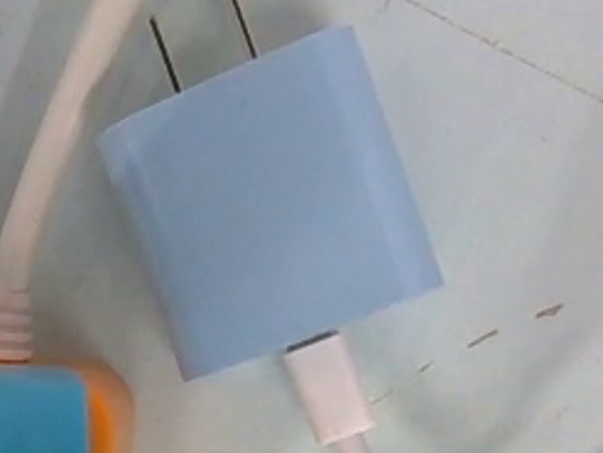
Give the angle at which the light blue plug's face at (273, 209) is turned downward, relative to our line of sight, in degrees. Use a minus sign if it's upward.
-5
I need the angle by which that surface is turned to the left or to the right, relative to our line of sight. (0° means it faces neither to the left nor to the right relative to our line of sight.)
2° left
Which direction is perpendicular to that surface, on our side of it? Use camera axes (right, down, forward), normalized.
[-0.01, -0.07, -1.00]
